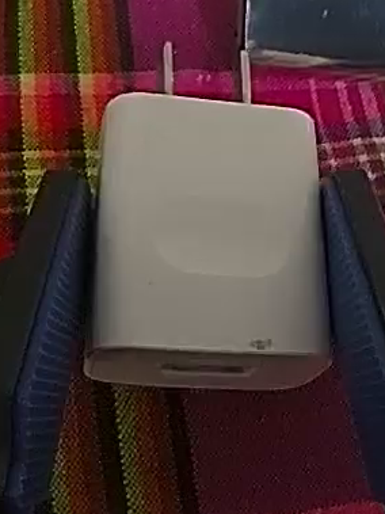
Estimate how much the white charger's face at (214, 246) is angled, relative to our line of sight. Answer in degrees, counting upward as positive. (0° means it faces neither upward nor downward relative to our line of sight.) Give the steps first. Normal (right, down, forward): (0.13, -0.31, -0.94)
Result: 19
